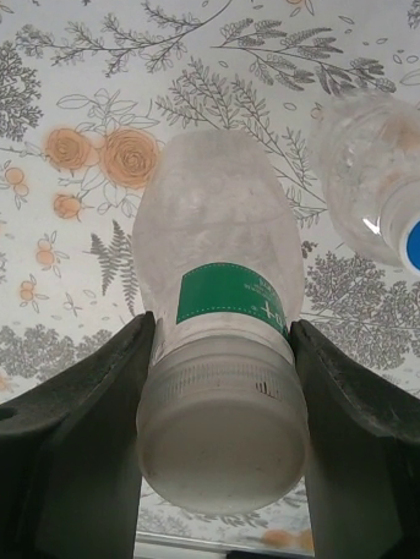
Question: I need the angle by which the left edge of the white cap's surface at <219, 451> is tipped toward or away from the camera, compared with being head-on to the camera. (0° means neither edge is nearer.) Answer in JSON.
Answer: {"direction": "none", "degrees": 0}

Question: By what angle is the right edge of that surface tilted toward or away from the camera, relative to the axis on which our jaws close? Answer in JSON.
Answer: {"direction": "away", "degrees": 1}

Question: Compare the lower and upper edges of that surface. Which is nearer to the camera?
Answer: upper

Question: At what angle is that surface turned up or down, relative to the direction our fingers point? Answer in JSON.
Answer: {"direction": "up", "degrees": 25}

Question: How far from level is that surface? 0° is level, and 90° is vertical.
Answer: 3°

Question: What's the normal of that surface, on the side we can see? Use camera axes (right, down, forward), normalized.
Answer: x=-0.02, y=0.45, z=-0.89

